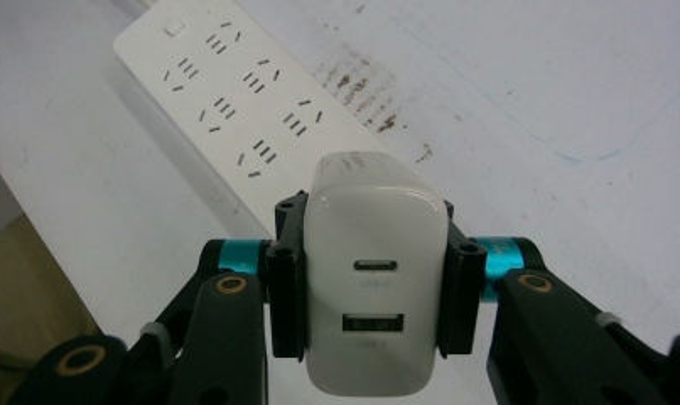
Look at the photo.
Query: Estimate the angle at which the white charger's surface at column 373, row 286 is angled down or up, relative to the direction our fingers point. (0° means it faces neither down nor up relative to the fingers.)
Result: up by 3°
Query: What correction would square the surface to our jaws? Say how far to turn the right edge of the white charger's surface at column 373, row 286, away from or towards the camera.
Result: turn it away from the camera by 1°
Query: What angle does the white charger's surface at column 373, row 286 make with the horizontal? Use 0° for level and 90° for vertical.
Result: 28°
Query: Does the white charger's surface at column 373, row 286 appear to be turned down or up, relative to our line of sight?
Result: down
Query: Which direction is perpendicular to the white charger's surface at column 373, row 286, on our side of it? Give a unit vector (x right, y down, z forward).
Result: (0.03, 0.26, -0.97)
